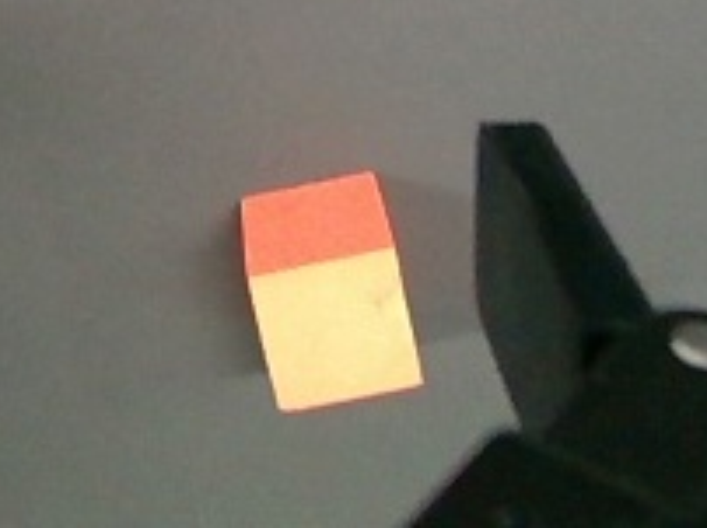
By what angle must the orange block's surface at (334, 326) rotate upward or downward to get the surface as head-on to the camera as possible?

turn it upward by 30 degrees

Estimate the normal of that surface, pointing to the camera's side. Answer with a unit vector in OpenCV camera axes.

(0.05, 0.47, -0.88)

